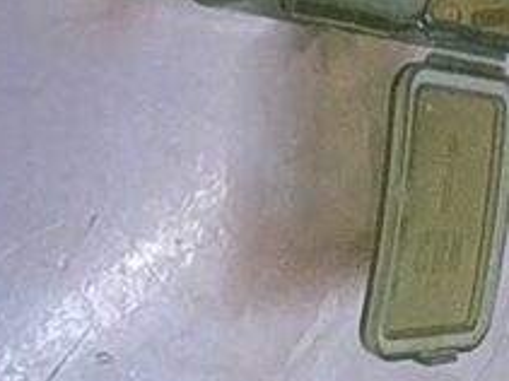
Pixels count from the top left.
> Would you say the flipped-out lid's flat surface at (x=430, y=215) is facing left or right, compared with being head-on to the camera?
right
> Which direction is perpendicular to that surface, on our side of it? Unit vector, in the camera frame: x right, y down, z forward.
x=0.63, y=0.11, z=-0.77
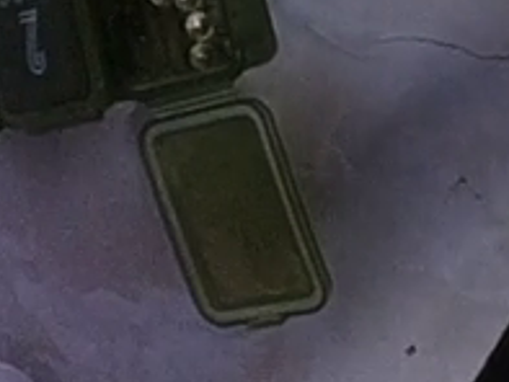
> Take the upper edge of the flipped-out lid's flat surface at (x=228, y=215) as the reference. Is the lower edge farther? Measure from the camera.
yes
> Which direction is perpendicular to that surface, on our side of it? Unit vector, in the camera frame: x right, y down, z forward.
x=-0.41, y=0.25, z=-0.88
